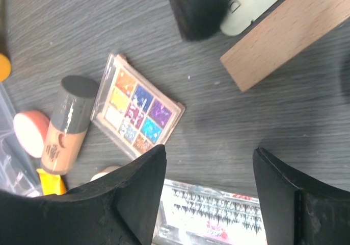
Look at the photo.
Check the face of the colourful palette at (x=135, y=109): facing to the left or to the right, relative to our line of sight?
to the left
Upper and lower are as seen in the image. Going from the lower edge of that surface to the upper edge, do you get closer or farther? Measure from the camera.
closer
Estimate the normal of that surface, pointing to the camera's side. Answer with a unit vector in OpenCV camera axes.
(-0.55, 0.32, -0.77)
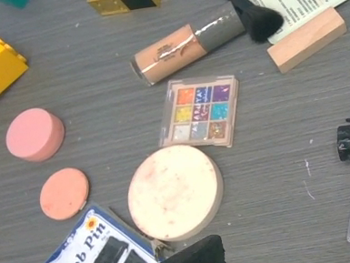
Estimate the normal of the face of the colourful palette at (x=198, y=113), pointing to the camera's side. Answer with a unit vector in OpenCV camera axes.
(-0.54, -0.38, -0.75)
